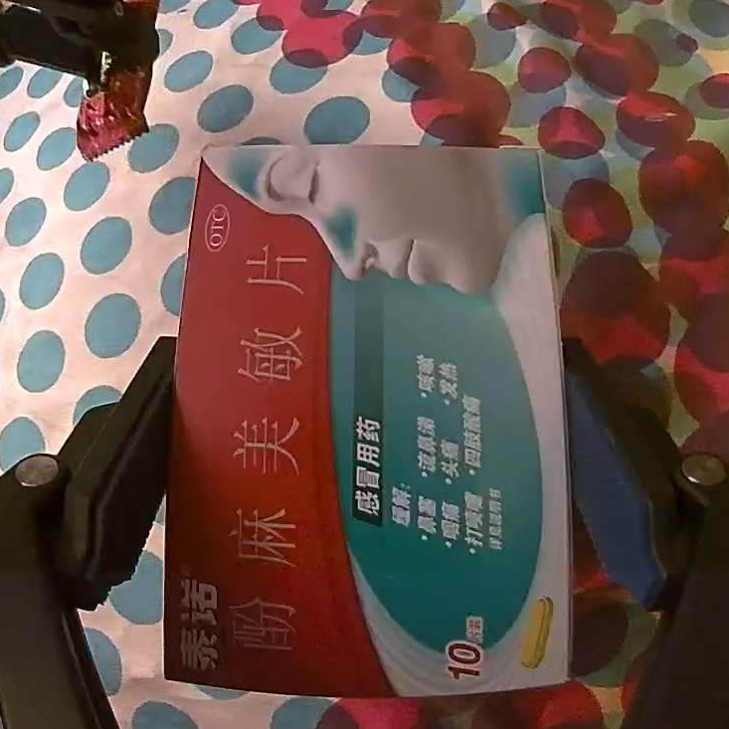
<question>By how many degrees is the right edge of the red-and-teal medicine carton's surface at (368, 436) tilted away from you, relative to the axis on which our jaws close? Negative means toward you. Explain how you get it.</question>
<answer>Normal (right, down, forward): x=0.00, y=-0.24, z=-0.97
Line between the fingertips: x=1.00, y=0.00, z=0.00
Result: 0</answer>
